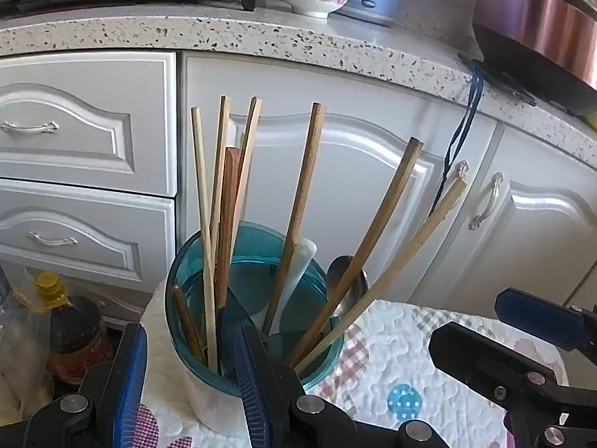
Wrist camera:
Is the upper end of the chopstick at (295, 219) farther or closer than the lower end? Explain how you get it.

Ends: upper (320, 103); lower (264, 333)
Axis, lower to upper (right, down, forward): [0.24, -0.93, -0.27]
Result: Closer

